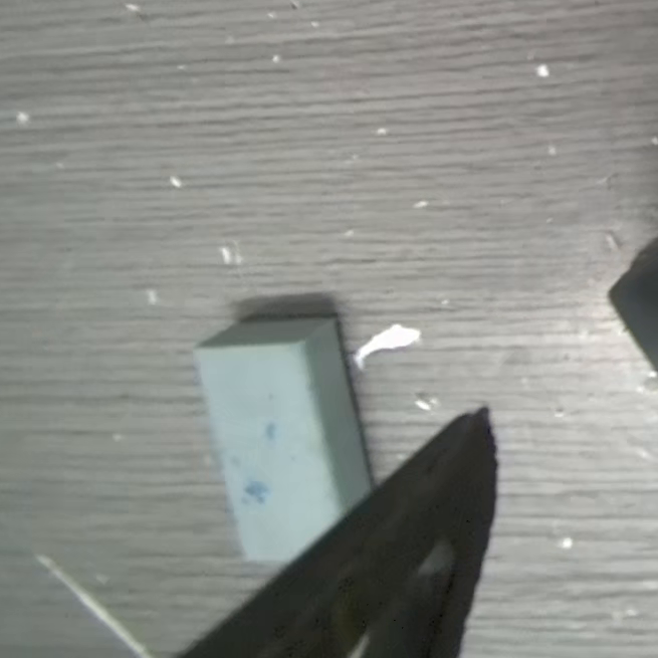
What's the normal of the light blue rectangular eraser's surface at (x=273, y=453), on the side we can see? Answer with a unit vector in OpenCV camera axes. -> x=-0.63, y=0.44, z=-0.64
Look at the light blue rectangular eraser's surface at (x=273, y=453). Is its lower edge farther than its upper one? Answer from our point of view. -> Yes.
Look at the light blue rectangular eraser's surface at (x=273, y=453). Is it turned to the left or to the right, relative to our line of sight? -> Left.
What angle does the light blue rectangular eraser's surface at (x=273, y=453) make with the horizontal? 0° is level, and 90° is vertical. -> 2°.
